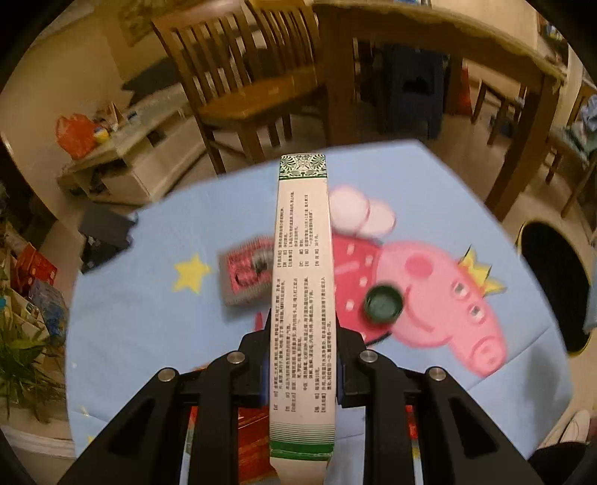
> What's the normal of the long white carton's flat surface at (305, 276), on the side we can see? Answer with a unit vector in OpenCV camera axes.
(-0.09, -0.47, -0.88)
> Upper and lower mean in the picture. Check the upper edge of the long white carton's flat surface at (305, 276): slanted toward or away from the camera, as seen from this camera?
Away.
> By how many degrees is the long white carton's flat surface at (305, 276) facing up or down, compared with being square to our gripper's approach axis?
39° up.
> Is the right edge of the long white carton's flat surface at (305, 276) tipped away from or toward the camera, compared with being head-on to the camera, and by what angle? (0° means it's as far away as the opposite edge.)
4° toward.
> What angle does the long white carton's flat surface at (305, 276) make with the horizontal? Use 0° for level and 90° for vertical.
8°.
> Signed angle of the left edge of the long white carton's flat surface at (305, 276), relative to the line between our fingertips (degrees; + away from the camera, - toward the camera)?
6
